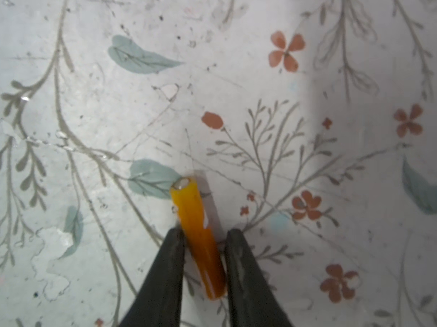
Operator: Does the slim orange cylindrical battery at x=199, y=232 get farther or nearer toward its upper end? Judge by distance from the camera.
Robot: Nearer
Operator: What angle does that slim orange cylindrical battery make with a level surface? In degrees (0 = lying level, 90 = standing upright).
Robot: 1 degree
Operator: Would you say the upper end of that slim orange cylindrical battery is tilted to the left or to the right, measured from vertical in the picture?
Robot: To the left
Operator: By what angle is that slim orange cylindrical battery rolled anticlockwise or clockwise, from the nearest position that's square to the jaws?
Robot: Anticlockwise by 19 degrees
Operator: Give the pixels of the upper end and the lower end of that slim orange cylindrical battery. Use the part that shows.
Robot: x=181, y=178 and x=220, y=297
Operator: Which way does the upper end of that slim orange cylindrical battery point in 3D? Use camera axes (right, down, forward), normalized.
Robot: [-0.30, -0.89, -0.34]
